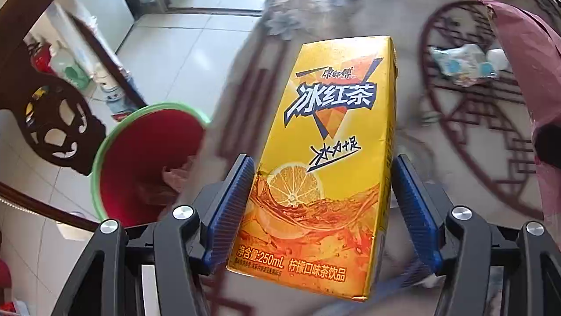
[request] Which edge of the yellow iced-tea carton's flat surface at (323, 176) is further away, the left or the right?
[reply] left
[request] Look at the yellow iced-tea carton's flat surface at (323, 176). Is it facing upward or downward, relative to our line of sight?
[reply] up
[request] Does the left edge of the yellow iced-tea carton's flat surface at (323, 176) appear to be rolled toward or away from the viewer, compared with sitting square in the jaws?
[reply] away
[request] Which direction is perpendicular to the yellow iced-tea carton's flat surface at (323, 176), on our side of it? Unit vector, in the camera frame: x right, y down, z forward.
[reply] (-0.39, -0.43, -0.81)
